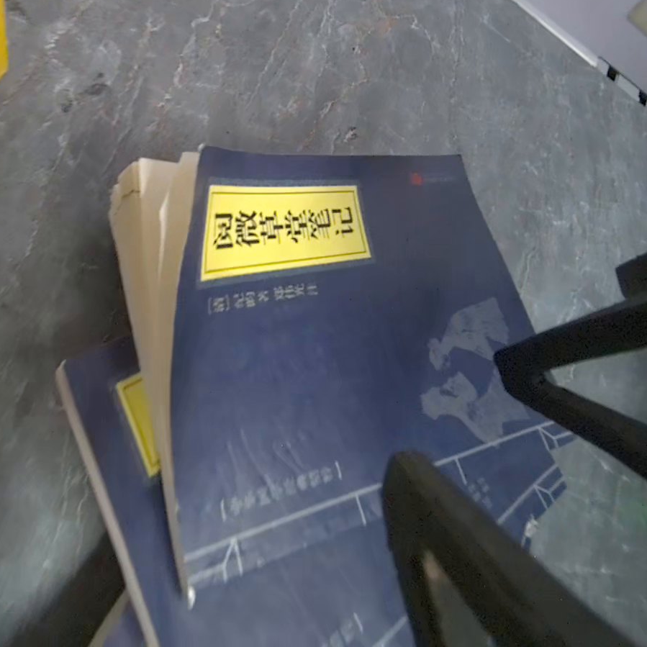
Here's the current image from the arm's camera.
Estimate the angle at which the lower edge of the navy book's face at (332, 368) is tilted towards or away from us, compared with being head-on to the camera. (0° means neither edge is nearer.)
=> Towards us by 5°.
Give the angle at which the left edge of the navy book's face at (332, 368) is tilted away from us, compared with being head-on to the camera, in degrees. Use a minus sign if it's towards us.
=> -38
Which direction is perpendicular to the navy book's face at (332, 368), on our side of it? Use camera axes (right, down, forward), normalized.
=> [0.60, -0.13, -0.79]
